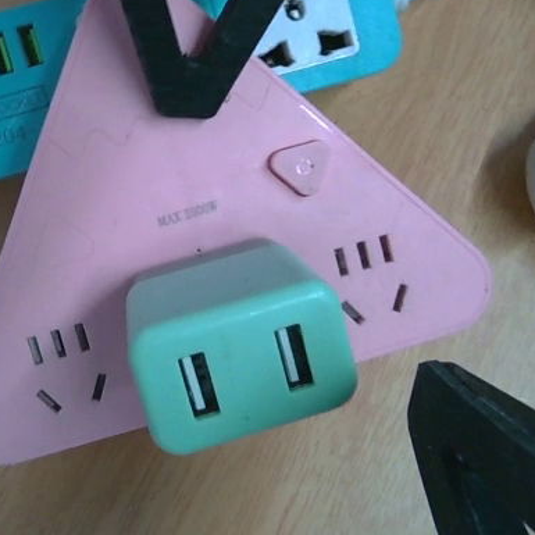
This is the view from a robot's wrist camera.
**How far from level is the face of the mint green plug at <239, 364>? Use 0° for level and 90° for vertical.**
16°

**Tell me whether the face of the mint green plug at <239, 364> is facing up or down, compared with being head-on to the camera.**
down

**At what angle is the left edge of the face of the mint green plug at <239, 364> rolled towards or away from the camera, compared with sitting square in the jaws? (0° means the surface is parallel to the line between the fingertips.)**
away by 1°

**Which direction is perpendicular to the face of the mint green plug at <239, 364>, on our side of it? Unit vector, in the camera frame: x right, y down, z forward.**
x=0.12, y=0.12, z=-0.99

